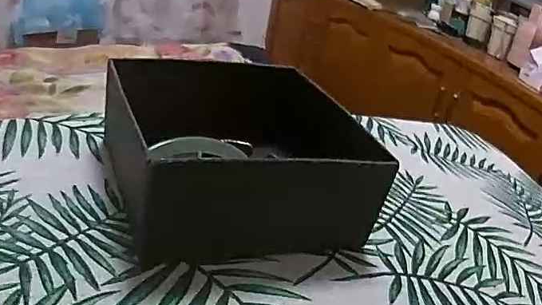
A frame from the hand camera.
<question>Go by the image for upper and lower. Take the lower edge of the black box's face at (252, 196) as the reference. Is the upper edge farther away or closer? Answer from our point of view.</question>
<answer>closer</answer>
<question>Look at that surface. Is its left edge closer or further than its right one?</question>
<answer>closer</answer>
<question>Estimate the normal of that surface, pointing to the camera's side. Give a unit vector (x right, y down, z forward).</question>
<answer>(0.38, 0.51, -0.77)</answer>
